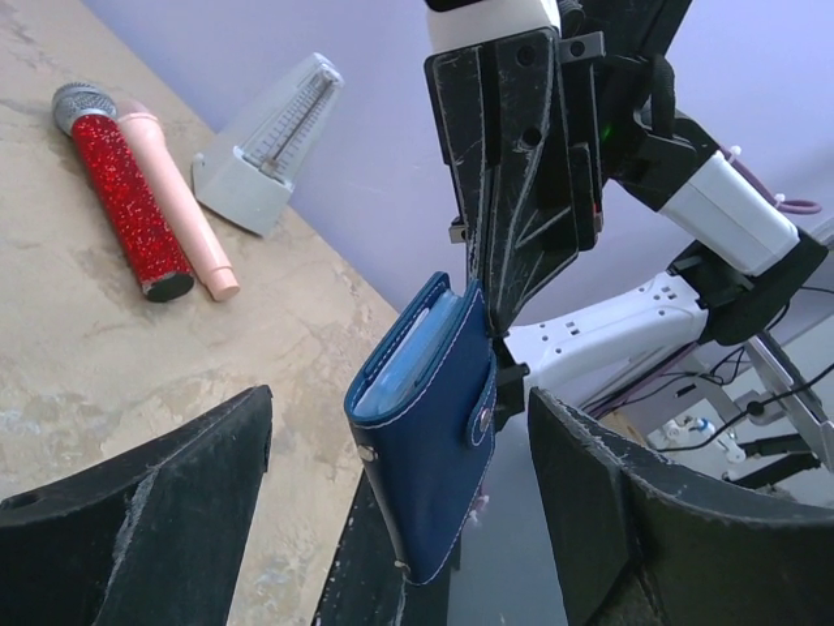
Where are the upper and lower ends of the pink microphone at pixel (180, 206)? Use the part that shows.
(123, 102) and (229, 298)
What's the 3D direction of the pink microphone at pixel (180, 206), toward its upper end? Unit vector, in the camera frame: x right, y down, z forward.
(-0.52, -0.84, 0.19)
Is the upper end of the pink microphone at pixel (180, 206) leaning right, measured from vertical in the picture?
No
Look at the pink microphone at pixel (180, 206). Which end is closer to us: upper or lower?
Lower
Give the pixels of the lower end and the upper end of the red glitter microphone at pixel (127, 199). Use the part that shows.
(175, 298) and (70, 84)
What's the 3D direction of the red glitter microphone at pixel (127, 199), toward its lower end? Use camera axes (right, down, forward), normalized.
(0.52, 0.80, -0.29)
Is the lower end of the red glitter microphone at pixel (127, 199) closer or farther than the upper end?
Closer
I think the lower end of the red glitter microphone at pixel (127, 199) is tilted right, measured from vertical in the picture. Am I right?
Yes
